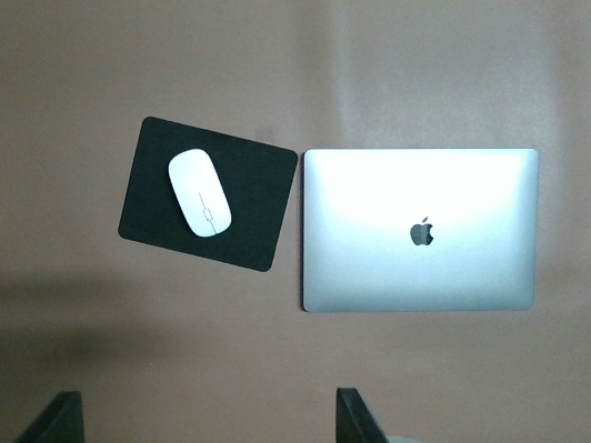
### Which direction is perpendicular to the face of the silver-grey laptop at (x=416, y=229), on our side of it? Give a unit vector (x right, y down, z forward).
x=0.12, y=0.03, z=-0.99

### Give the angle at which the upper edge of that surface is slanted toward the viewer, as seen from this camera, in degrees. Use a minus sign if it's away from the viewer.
3

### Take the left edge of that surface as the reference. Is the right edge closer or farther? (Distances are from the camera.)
farther

